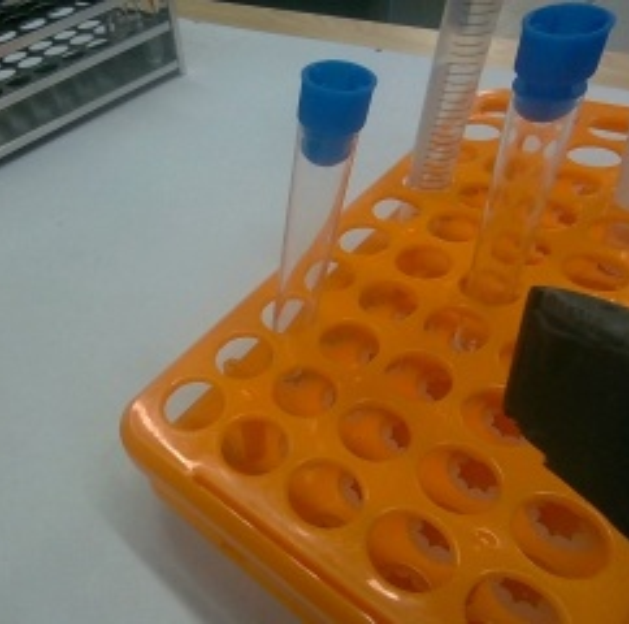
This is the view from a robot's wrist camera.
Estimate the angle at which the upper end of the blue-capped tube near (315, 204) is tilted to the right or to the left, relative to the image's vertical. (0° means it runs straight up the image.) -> right by 10 degrees
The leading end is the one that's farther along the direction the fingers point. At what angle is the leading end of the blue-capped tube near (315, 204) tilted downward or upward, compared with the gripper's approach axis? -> down by 58 degrees
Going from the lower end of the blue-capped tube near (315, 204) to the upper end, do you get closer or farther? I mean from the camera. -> closer
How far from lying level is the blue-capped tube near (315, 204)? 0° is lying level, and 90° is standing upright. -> 81 degrees
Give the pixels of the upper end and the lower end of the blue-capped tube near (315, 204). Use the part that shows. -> (338, 62) and (293, 334)
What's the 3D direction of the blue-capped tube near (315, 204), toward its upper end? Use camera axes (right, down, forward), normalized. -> (0.13, -0.65, -0.75)
